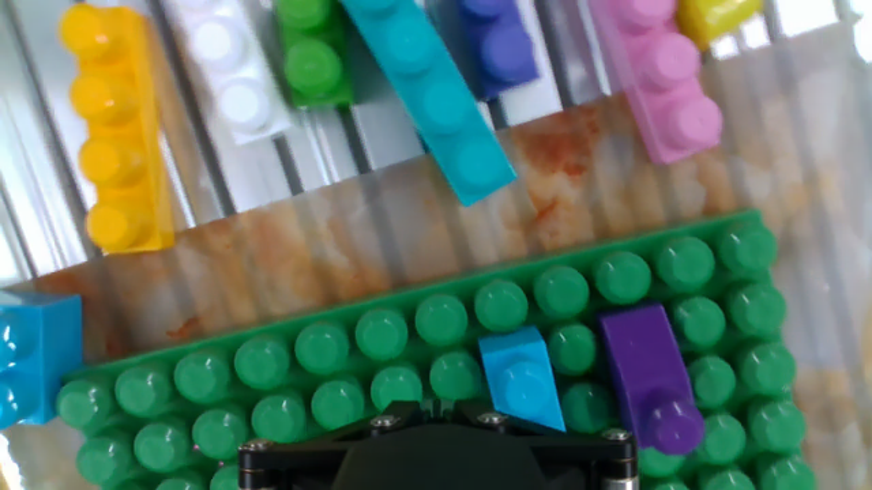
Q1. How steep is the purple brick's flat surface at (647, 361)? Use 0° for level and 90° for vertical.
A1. 24°

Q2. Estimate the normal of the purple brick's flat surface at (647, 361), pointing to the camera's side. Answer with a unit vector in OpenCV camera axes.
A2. [-0.18, -0.29, -0.94]

